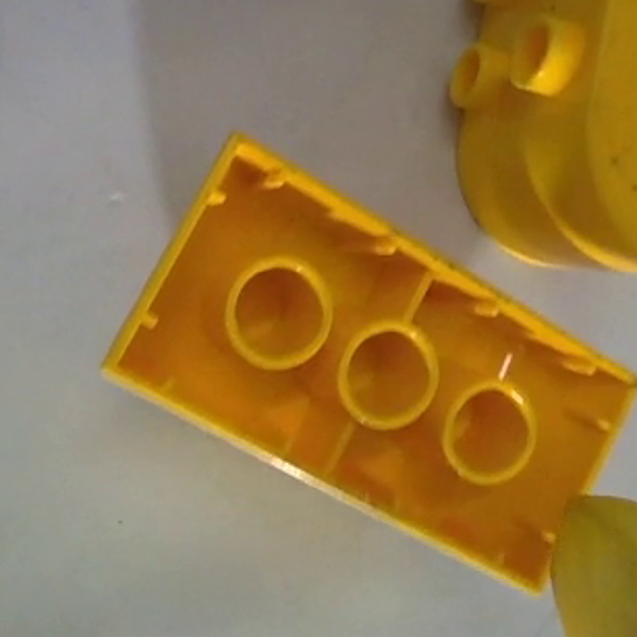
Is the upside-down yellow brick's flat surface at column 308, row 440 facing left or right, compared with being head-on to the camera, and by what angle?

19 degrees right

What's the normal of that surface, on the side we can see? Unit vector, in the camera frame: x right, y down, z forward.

[0.32, 0.10, -0.94]

